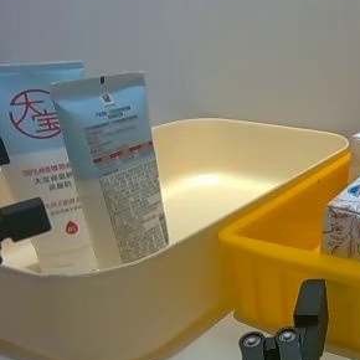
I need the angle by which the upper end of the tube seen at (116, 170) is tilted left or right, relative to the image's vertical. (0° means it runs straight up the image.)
Left by 12°

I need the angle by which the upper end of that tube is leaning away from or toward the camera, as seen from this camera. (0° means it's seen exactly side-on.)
Toward by 8°

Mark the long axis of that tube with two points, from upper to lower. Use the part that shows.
(96, 75) and (136, 260)

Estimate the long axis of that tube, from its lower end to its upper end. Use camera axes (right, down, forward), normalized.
x=-0.16, y=-0.97, z=-0.17

